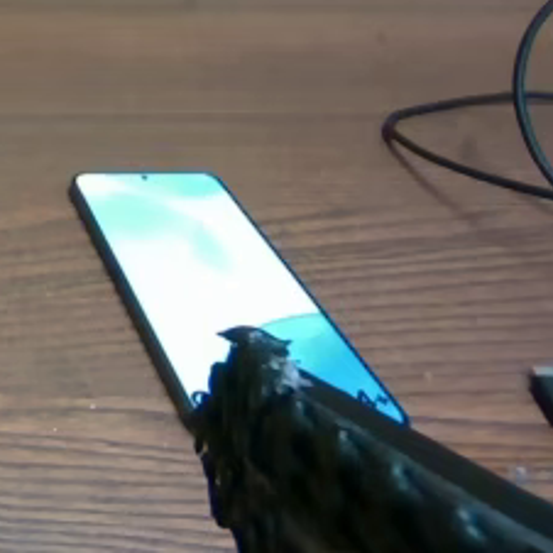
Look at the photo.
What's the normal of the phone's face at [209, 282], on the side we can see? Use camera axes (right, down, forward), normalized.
[0.29, -0.75, -0.59]
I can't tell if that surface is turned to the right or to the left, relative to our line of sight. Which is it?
Right.
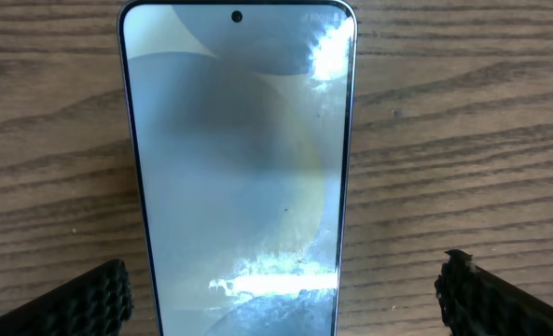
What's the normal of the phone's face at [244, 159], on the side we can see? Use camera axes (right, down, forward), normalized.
[0.03, 0.28, -0.96]
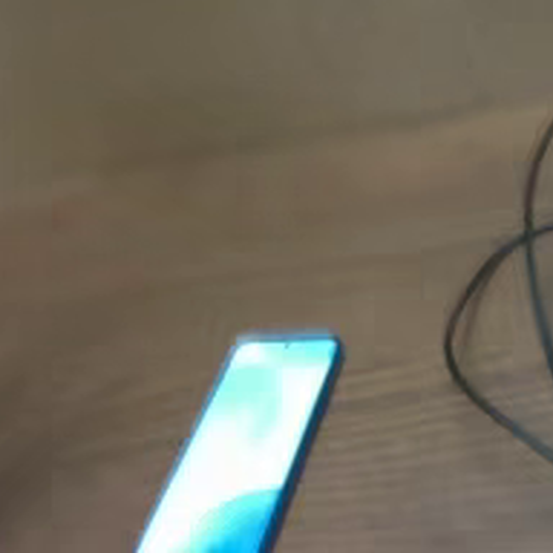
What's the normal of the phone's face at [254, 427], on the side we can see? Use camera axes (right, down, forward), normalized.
[-0.39, -0.71, -0.58]
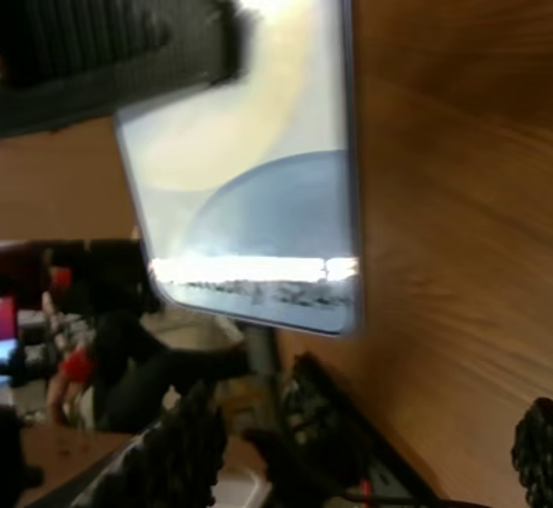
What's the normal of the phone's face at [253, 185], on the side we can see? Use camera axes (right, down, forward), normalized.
[-0.51, 0.45, -0.73]
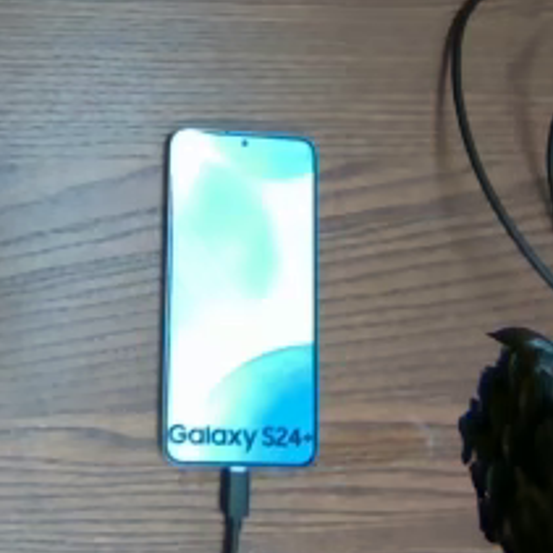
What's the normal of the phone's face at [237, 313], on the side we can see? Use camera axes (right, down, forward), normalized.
[0.39, 0.04, -0.92]
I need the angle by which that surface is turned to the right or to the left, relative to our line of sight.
Right by 20 deg.
